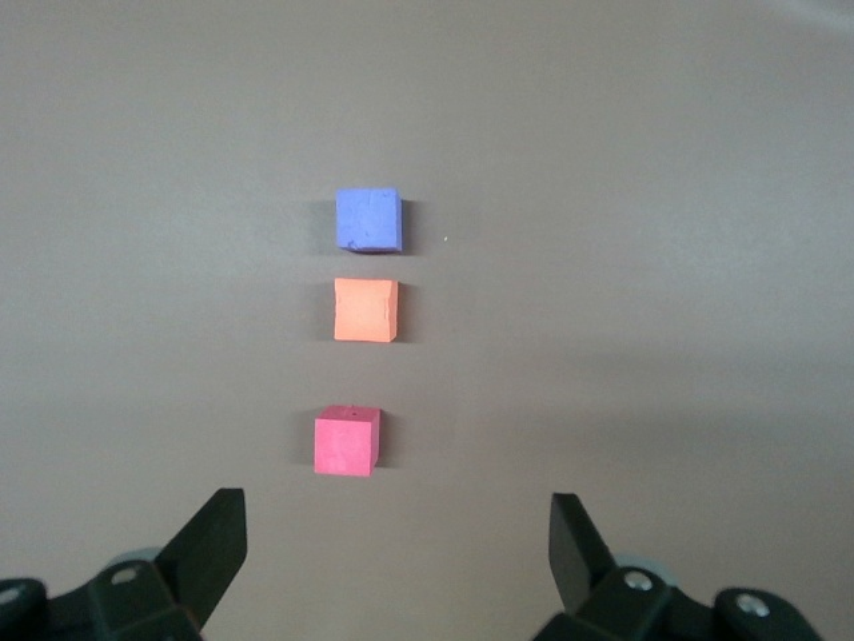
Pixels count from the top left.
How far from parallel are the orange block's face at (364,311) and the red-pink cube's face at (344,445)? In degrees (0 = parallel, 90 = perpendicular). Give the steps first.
Normal (right, down, forward): [-0.05, 0.07, -1.00]
Other normal: [-0.09, 0.07, -0.99]
Result: 3°
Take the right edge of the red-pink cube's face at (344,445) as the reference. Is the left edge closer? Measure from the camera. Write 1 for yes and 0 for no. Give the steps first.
Normal (right, down, forward): [-0.09, 0.07, -0.99]
Result: 0
